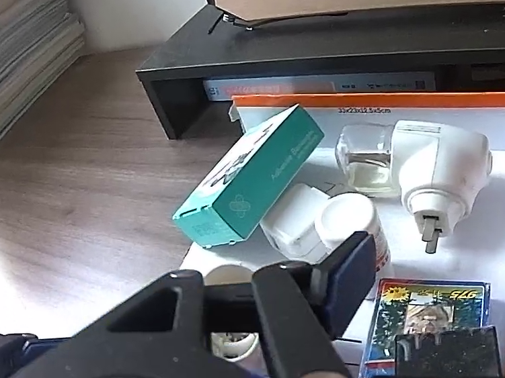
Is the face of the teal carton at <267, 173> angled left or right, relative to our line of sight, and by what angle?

right by 31°

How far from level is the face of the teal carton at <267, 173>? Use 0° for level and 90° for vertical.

62°

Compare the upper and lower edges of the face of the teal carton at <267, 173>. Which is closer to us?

lower

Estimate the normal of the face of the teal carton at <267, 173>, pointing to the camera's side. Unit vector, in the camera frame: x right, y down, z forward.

x=0.48, y=-0.16, z=-0.86

